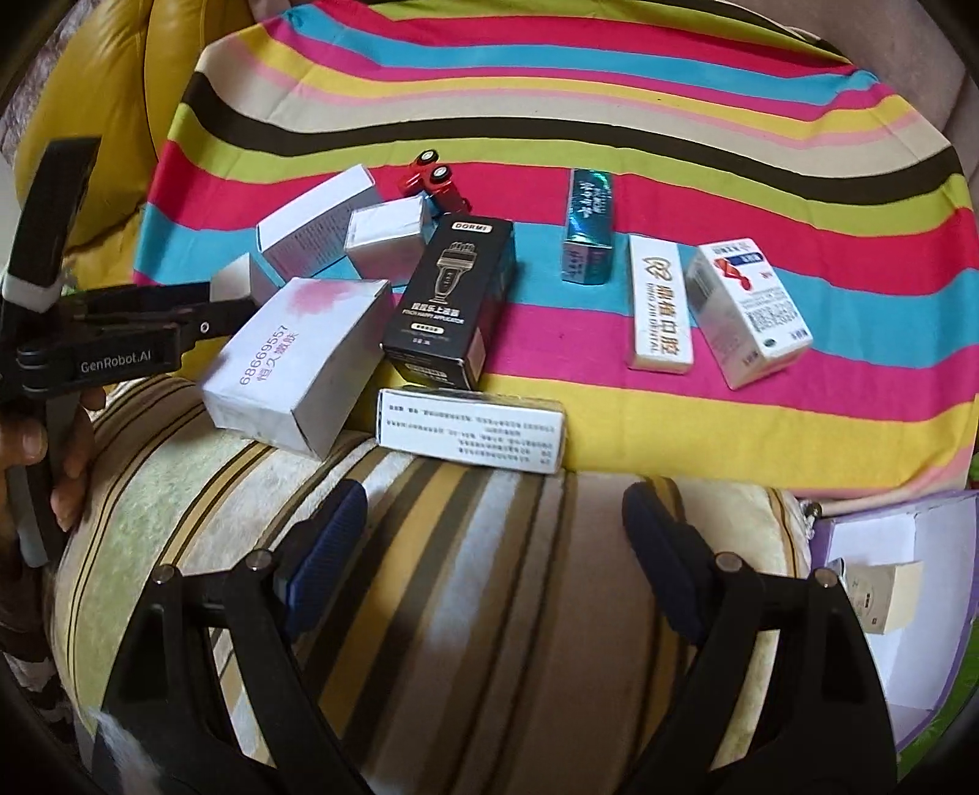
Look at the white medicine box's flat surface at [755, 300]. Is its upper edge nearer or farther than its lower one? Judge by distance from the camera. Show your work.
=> Normal (right, down, forward): [-0.11, -0.33, -0.94]
Result: farther
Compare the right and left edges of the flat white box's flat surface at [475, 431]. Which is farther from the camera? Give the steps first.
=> Normal (right, down, forward): [-0.16, 0.07, -0.98]
Result: left
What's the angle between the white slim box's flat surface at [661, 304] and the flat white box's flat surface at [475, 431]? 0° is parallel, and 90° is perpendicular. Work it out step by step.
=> Normal (right, down, forward): [-0.09, -0.34, -0.94]
Other normal: [-0.16, 0.07, -0.98]
Result: 25°
